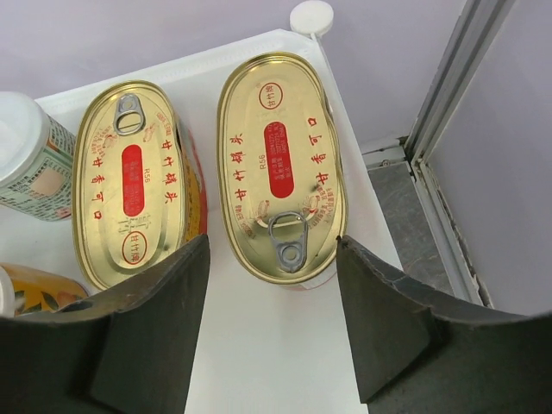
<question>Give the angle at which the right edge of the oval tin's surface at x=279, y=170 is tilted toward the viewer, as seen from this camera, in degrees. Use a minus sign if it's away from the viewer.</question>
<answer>13</answer>
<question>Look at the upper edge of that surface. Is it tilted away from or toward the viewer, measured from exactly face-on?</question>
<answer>away</answer>
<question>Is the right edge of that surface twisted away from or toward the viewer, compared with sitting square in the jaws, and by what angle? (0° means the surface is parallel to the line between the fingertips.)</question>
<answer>toward by 12 degrees</answer>
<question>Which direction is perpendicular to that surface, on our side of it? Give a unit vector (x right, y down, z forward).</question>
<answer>[-0.21, -0.33, -0.92]</answer>
